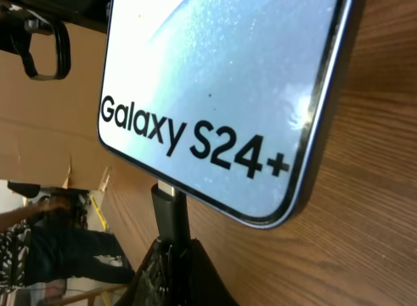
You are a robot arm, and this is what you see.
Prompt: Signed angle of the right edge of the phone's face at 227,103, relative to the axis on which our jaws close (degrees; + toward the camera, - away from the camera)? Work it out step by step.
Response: Normal (right, down, forward): x=-0.63, y=0.00, z=-0.78
Line between the fingertips: x=1.00, y=0.01, z=0.08
Result: 44

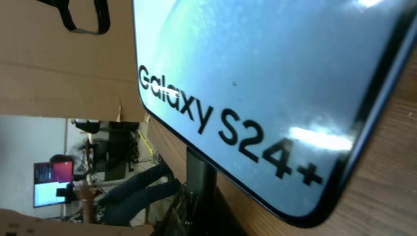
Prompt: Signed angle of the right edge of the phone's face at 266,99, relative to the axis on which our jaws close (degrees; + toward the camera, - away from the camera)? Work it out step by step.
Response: Normal (right, down, forward): x=-0.75, y=0.22, z=-0.62
Line between the fingertips: x=1.00, y=0.01, z=0.01
Result: 49

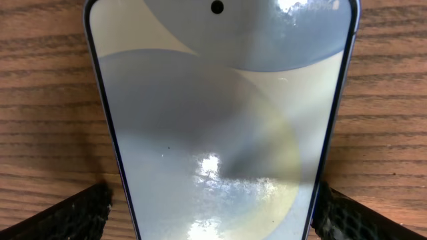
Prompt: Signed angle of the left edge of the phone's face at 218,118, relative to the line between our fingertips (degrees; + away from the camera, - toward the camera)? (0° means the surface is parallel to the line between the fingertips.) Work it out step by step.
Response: Normal (right, down, forward): x=-0.03, y=0.42, z=-0.91
Line between the fingertips: x=1.00, y=0.01, z=0.00
Result: 1

